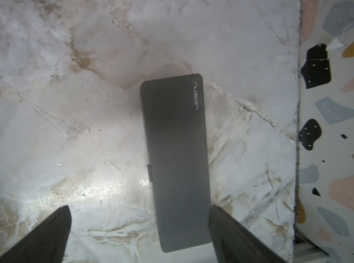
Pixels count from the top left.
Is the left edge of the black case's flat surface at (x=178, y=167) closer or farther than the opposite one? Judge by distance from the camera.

Closer

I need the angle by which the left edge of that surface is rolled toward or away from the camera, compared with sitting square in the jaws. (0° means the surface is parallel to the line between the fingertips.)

Toward the camera by 5°

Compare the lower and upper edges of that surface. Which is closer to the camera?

The upper edge

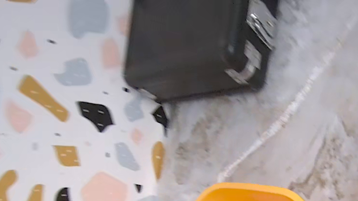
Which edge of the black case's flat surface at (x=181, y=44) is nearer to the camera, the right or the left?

The right edge

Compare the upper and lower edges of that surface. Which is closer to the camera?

The lower edge

